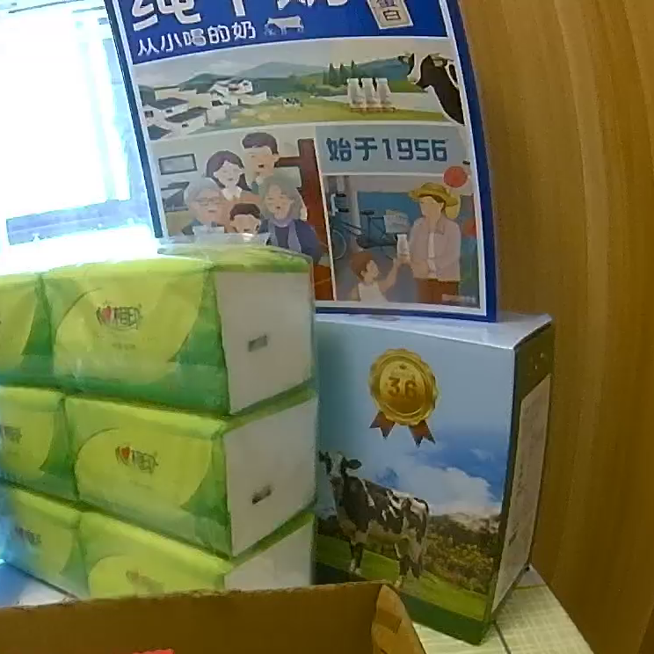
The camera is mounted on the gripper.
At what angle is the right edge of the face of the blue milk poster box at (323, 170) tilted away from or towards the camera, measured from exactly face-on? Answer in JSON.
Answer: {"direction": "towards", "degrees": 7}
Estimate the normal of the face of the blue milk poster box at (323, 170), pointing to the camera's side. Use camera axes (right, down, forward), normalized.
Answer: (-0.13, 0.20, -0.97)
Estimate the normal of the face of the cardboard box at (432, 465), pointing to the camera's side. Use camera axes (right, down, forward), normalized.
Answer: (-0.46, 0.17, -0.87)
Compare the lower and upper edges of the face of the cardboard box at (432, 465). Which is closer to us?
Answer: the upper edge
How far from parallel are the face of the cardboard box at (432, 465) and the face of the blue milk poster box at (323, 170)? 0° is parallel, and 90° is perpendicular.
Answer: 20 degrees
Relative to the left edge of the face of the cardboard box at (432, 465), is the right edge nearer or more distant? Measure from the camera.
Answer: nearer
